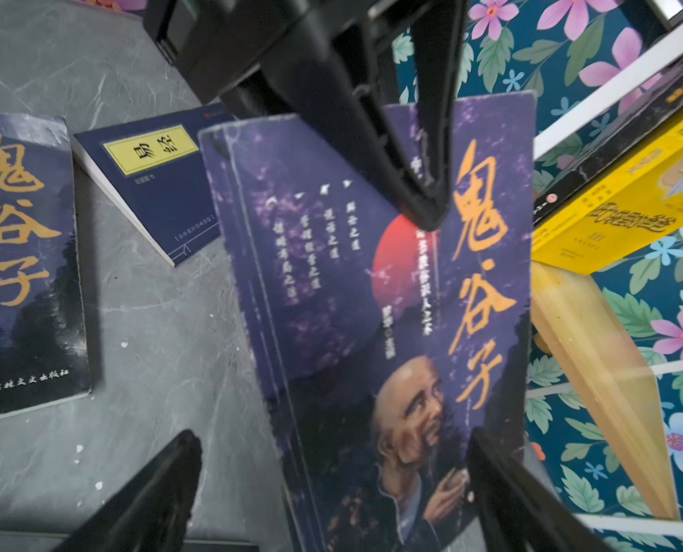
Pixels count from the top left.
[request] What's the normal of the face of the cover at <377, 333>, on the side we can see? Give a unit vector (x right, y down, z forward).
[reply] [0.55, 0.21, -0.81]
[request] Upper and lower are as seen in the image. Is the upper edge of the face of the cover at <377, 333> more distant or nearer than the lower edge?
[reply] nearer
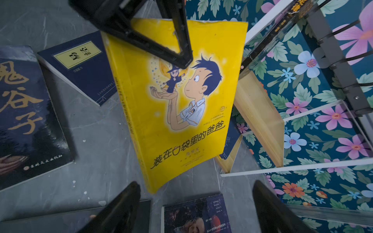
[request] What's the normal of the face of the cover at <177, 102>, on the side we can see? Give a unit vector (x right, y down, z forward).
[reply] [0.48, 0.49, -0.73]
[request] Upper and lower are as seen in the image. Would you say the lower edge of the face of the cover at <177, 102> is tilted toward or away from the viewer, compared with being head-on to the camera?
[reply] away from the viewer
